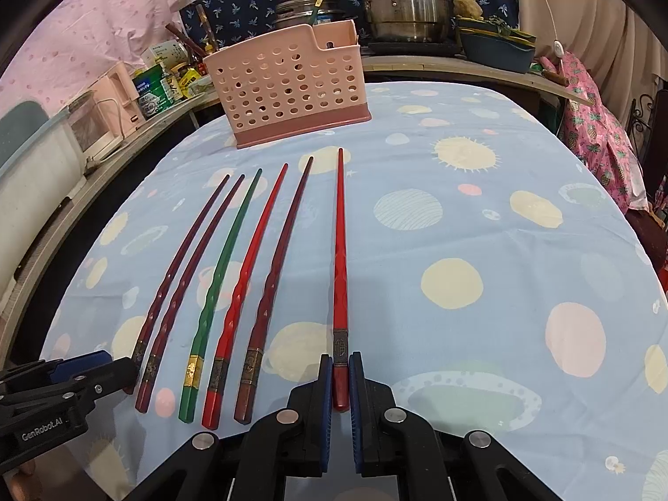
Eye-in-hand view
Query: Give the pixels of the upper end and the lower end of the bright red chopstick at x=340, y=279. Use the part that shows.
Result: x=340, y=148 and x=340, y=411
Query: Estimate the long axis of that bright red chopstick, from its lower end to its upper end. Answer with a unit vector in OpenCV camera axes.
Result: (0.01, -0.72, 0.69)
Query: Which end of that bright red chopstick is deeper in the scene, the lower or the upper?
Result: upper
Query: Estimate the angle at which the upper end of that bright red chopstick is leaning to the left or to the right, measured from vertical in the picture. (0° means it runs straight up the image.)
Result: 0 deg
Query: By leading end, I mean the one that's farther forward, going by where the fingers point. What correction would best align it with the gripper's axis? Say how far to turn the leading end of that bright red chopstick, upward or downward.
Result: turn it 41 deg down
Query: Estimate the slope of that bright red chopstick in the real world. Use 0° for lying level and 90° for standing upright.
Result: 0 deg
